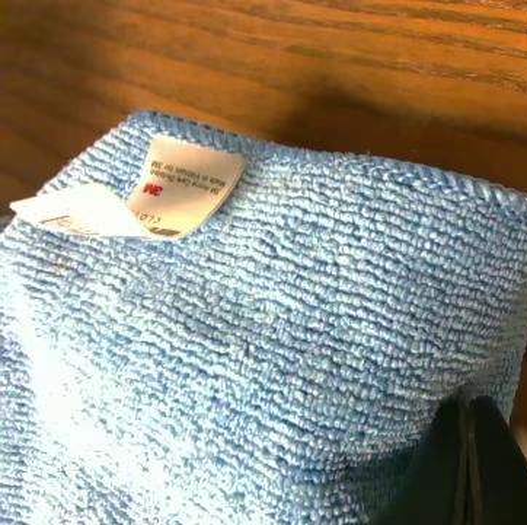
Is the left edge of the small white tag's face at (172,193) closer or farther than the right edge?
Farther
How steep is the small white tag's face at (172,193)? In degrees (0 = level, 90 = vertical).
25 deg
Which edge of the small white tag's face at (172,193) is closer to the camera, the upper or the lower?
Lower
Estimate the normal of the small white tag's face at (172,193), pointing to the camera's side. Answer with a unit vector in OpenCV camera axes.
[-0.36, -0.31, -0.88]
